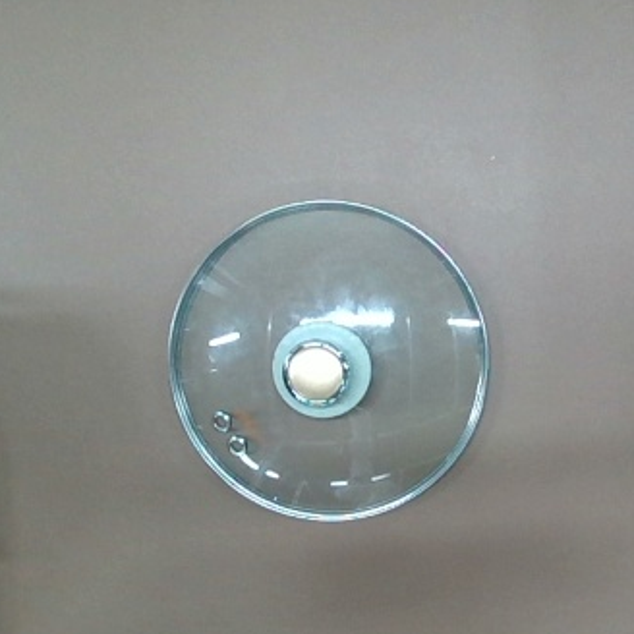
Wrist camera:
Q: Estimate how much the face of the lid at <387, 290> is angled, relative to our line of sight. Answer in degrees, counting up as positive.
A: 0
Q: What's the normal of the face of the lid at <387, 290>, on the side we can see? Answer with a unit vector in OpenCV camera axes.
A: (-0.15, 0.03, -0.99)
